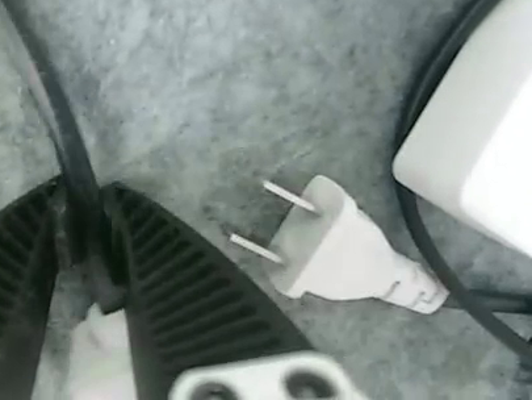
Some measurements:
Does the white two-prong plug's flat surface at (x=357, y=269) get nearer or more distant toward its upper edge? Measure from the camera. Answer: Nearer
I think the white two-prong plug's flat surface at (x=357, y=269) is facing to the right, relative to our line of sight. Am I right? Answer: Yes
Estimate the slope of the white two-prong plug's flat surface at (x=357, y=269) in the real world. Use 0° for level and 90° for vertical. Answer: 4°
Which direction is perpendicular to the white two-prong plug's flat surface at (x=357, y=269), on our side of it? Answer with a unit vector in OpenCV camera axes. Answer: (0.41, 0.50, -0.76)
